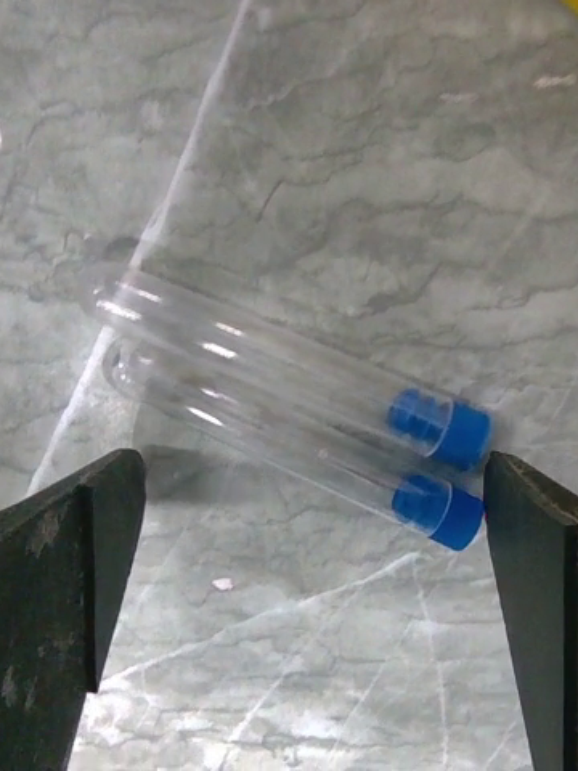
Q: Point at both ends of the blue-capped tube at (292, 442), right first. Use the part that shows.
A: (478, 529) and (104, 354)
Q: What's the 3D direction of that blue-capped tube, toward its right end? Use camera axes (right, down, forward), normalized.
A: x=0.90, y=0.43, z=0.07
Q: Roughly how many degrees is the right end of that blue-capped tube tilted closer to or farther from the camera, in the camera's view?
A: 7 degrees farther from the camera.
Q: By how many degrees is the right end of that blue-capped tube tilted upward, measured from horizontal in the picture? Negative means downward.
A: -25
